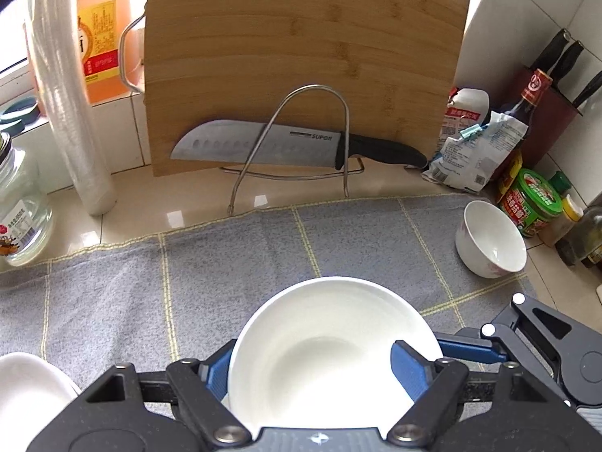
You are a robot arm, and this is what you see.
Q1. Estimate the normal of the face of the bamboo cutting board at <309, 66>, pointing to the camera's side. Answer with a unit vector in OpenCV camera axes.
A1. x=0.34, y=0.54, z=-0.77

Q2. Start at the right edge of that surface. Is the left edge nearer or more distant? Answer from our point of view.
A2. nearer

